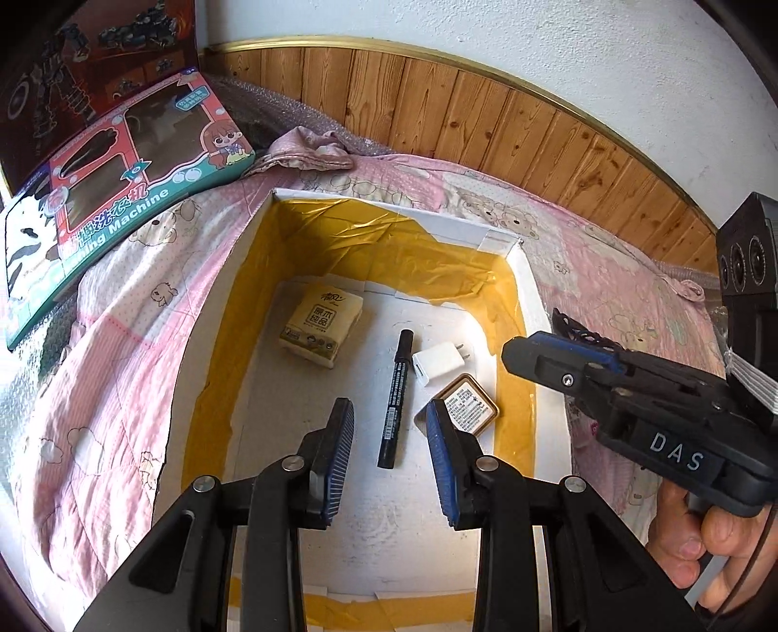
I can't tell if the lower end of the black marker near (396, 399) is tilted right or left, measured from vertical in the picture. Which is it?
left
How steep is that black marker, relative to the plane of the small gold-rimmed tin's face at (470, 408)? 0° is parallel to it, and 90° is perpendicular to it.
1 degree
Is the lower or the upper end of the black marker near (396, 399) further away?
the upper end
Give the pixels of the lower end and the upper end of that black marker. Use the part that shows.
(384, 468) and (407, 329)
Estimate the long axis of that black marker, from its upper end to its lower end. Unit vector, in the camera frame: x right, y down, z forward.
[-0.16, 0.82, -0.56]
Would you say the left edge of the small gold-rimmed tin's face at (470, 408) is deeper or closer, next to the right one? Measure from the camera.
closer
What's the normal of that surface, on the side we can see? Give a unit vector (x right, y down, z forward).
[0.16, -0.55, -0.82]
